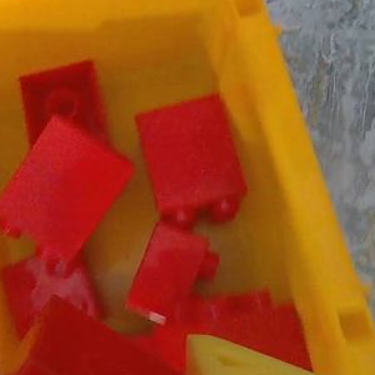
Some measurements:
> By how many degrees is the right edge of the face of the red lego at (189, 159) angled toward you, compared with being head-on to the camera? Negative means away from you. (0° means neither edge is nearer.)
-1
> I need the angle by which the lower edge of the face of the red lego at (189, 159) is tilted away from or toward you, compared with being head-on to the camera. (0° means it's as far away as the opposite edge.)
Toward by 14 degrees
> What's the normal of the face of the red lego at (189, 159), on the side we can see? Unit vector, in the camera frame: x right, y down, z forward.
(0.01, -0.19, -0.98)
